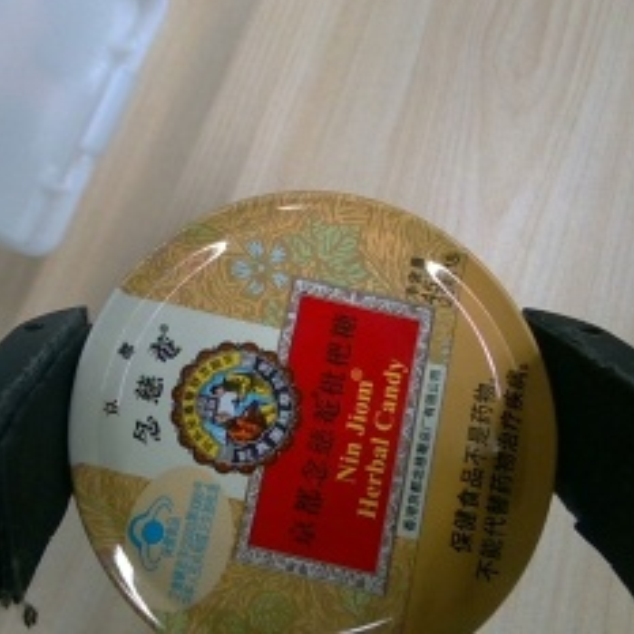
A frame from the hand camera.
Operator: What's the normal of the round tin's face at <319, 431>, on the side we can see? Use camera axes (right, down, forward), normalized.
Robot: [0.09, -0.09, -0.99]
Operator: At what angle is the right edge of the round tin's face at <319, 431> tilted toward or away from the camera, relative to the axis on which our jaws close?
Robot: Toward by 1 degree
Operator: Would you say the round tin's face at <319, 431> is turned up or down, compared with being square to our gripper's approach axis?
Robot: Up
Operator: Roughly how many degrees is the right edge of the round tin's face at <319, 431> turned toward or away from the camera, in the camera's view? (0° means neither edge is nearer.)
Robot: Away by 5 degrees
